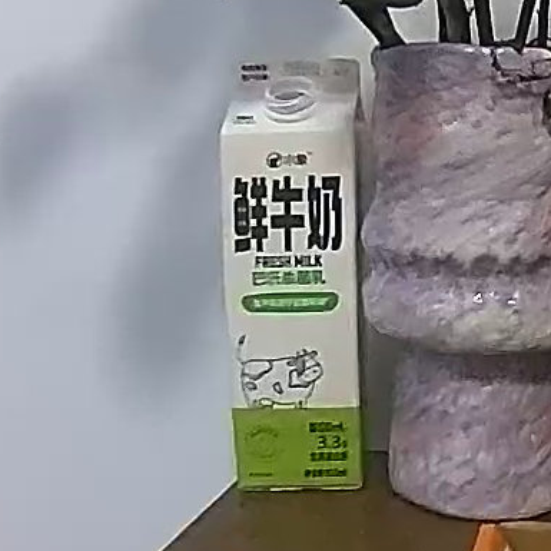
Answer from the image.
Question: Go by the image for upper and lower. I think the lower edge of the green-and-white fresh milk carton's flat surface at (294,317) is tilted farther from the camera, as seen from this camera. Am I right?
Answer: yes

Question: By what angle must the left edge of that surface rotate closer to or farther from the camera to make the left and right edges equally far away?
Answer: turn it 9 deg closer to the camera

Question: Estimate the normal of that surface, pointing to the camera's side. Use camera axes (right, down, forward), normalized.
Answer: x=-0.17, y=0.18, z=-0.97

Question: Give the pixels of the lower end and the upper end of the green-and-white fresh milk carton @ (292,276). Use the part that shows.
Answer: (307,492) and (287,60)

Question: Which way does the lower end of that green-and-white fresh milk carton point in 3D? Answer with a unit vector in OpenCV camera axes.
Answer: x=0.06, y=0.98, z=0.16

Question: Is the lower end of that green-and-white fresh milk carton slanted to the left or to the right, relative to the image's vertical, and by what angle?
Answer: 3 deg right

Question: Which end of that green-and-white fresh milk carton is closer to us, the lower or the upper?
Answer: upper

